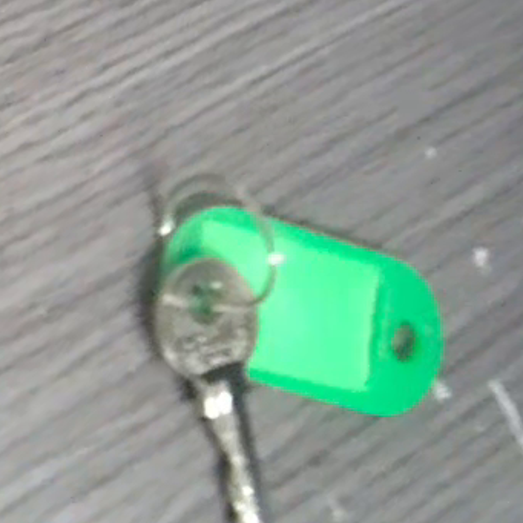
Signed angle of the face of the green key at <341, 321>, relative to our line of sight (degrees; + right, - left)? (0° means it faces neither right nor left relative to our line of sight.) 48
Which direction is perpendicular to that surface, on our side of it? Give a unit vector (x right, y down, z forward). [0.70, 0.04, -0.71]
